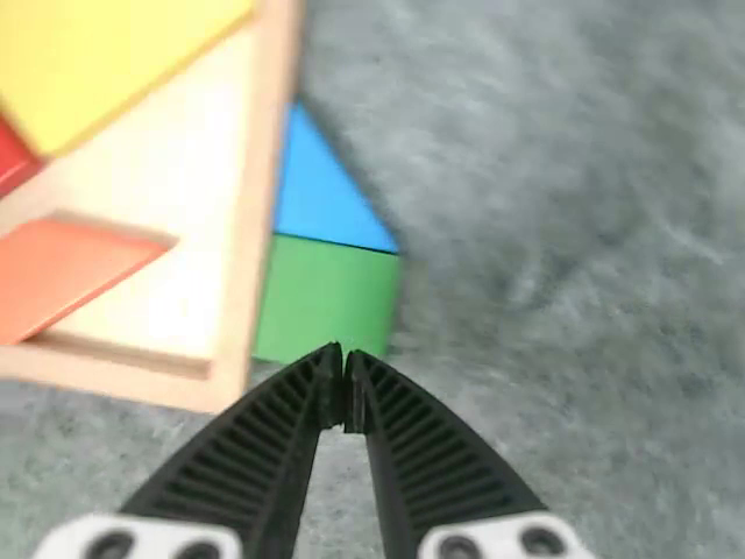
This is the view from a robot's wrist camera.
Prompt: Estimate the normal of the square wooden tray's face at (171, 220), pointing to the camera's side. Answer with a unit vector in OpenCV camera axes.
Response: x=0.00, y=0.13, z=-0.99

